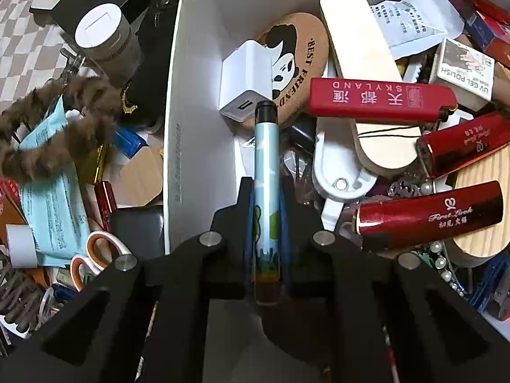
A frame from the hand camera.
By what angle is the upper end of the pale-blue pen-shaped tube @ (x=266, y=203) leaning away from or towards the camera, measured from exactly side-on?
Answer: 1° away from the camera
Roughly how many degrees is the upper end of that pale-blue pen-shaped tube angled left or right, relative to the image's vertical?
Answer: 0°
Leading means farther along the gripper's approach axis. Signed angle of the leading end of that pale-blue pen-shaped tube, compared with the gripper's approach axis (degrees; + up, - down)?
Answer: 55
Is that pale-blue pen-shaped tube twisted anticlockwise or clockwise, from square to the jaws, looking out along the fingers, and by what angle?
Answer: 0°
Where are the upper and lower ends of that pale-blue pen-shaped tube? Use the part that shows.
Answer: (x=266, y=101) and (x=266, y=304)
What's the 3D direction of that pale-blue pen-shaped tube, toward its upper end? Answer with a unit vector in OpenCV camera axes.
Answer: (0.01, -1.00, 0.06)
